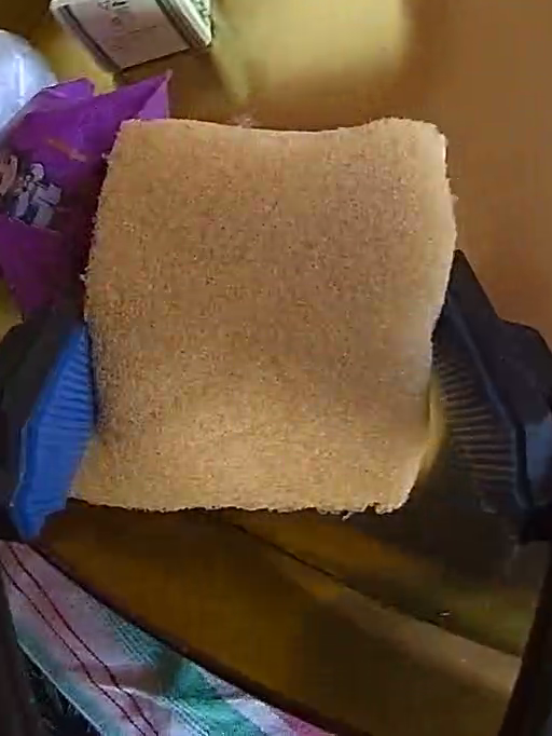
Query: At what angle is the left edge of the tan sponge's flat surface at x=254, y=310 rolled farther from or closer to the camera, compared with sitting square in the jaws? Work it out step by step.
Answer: Normal (right, down, forward): x=-0.14, y=0.04, z=-0.99
Line between the fingertips: x=1.00, y=0.00, z=0.01
Result: 9 degrees farther
